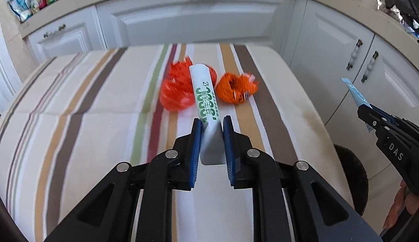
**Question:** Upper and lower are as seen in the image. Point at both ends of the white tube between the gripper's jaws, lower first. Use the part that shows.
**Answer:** (216, 165) and (199, 63)

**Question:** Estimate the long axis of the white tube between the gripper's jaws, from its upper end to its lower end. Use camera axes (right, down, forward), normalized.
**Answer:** (0.16, 0.93, -0.34)

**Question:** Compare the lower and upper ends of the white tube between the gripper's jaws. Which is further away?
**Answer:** The upper end.

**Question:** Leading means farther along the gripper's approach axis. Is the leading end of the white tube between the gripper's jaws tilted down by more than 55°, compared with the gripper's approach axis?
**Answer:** No.

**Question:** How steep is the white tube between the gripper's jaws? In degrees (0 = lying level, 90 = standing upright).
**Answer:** 17°.

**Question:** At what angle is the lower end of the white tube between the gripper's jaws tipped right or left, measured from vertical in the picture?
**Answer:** Right by 10°.

